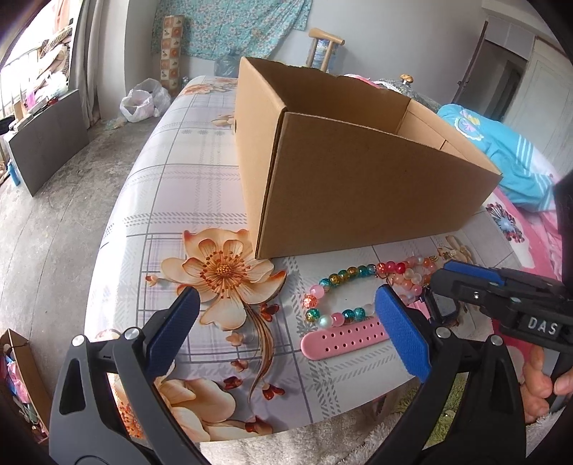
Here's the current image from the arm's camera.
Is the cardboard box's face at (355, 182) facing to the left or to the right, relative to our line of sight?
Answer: right
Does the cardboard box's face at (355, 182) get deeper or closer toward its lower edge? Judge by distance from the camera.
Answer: deeper
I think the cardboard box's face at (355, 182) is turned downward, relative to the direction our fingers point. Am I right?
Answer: yes
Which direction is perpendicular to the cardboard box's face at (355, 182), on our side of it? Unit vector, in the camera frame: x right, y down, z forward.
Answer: [0.22, 0.80, -0.56]
